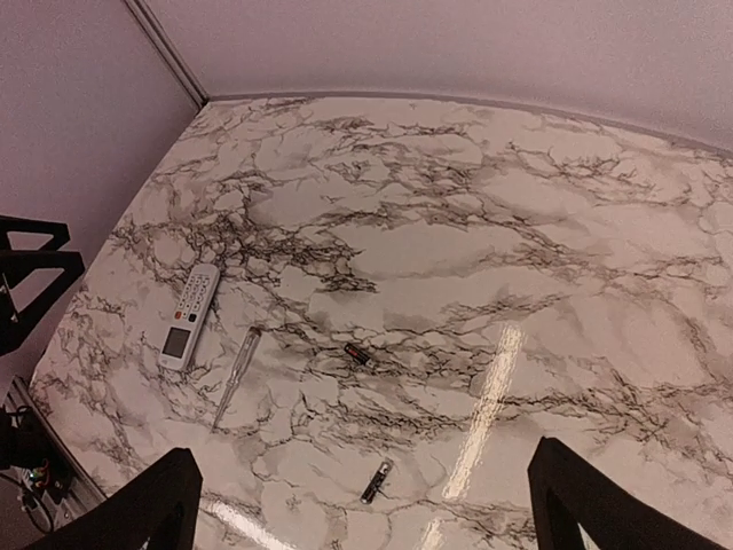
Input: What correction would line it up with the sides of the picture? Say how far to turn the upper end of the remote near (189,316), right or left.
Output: turn it 20° left
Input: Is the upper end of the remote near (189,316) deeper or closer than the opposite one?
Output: deeper
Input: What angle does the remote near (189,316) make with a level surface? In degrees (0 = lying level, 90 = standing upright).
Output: 0°
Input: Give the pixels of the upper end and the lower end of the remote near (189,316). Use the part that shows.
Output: (209,263) and (170,370)
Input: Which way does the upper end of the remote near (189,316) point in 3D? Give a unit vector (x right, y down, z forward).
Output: x=0.21, y=-0.88, z=0.43
